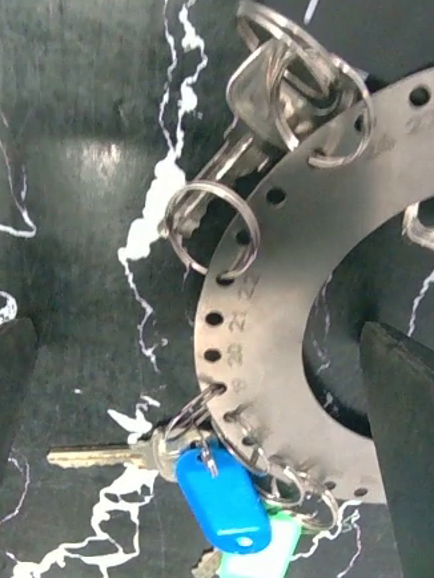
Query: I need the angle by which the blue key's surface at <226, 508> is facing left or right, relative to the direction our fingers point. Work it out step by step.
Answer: Normal (right, down, forward): x=-0.08, y=0.46, z=-0.88
Fingers: x=-0.01, y=-0.79, z=0.61
Result: Left by 5°
